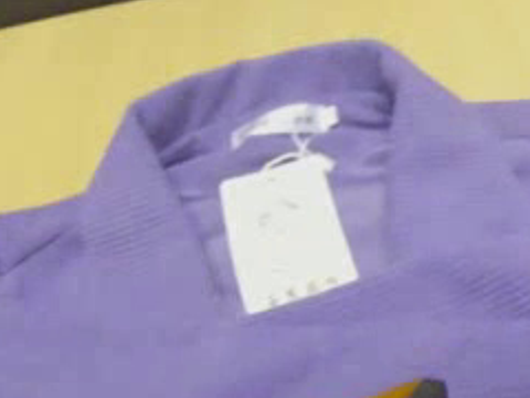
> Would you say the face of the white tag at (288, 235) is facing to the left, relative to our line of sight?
yes
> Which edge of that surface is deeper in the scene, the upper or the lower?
upper
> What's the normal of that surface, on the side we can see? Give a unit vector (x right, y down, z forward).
x=-0.20, y=-0.62, z=-0.76
